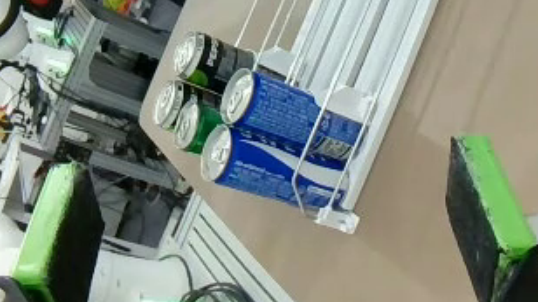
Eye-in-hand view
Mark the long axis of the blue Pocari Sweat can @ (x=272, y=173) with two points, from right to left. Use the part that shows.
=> (x=343, y=196) and (x=202, y=149)
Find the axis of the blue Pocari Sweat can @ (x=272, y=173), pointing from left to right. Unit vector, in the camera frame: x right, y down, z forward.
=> [0.83, 0.29, 0.48]
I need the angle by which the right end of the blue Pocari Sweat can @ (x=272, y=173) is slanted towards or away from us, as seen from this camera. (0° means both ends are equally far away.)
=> Away by 30°.
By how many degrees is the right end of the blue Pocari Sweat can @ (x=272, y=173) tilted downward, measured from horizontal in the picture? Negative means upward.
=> 18
